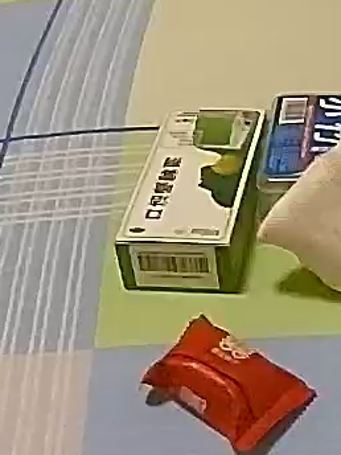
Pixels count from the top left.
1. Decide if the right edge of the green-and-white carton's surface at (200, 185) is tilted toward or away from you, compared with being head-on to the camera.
Toward me.
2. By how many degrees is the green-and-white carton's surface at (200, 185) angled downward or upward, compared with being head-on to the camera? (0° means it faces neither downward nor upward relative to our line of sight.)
52 degrees upward.
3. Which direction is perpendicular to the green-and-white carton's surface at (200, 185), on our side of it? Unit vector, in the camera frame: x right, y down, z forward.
[-0.13, -0.76, -0.64]
